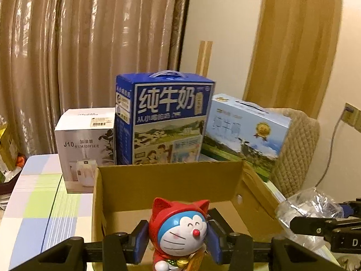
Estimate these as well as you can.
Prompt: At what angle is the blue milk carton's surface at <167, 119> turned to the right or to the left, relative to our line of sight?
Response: 36 degrees right.

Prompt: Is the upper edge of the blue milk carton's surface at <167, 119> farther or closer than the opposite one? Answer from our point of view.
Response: Closer.

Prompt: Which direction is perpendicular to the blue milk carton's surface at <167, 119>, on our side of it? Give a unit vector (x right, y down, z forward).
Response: (0.59, 0.41, -0.69)

